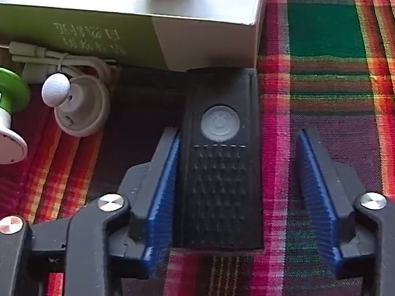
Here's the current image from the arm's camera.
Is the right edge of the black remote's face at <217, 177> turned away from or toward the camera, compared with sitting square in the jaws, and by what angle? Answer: 2° toward
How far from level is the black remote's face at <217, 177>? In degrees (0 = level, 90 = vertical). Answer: 4°
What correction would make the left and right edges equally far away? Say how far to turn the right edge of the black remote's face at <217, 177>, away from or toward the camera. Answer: turn it 5° away from the camera
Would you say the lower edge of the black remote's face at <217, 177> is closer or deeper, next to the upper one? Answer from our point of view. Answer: closer
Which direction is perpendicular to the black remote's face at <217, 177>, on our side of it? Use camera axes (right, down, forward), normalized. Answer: x=-0.13, y=-0.31, z=-0.94
